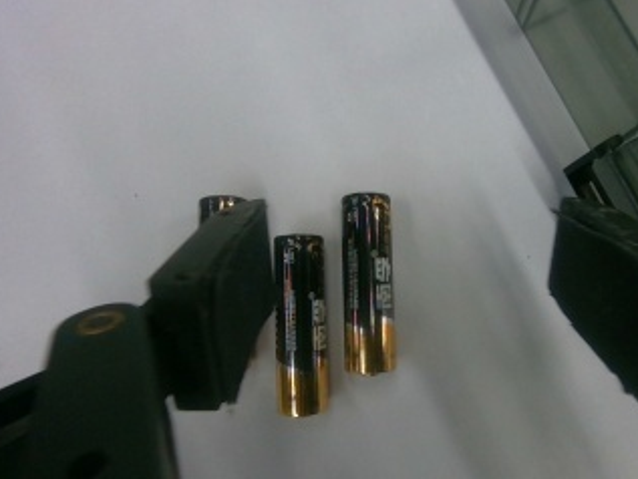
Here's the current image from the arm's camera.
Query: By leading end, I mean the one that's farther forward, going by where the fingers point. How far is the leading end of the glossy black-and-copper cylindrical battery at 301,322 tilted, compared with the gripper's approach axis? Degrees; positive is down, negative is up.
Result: -67
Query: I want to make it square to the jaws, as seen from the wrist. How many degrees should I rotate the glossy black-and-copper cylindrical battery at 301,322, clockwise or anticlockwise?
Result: turn it 3 deg clockwise
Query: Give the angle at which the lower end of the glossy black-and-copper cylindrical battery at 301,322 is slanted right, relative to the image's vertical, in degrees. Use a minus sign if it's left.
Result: 1
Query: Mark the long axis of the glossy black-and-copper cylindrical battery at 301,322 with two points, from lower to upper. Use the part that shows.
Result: 304,415 and 299,234
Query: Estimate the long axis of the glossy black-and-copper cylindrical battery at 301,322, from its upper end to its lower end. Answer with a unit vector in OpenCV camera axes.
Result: x=0.03, y=1.00, z=-0.08
